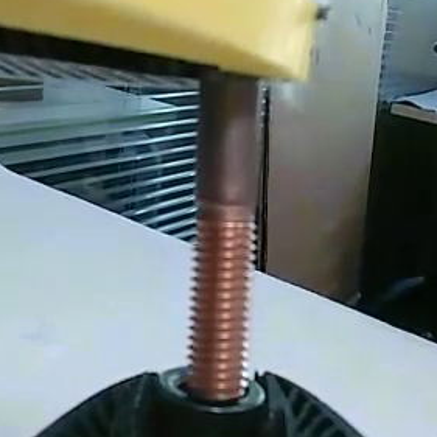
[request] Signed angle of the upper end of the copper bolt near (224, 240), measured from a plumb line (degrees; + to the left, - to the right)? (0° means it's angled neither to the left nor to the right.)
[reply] 4
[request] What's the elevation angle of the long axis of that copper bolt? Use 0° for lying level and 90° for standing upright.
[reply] 83°
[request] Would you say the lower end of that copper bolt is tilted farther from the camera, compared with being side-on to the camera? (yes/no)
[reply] yes
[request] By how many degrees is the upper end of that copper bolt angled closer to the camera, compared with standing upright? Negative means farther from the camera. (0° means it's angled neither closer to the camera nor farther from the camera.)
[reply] -5
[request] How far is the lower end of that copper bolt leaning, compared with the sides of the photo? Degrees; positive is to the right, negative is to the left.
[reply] -3
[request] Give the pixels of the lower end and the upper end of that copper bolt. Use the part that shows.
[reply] (216, 401) and (232, 74)
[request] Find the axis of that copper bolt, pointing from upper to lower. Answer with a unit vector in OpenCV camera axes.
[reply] [-0.04, 0.97, 0.23]
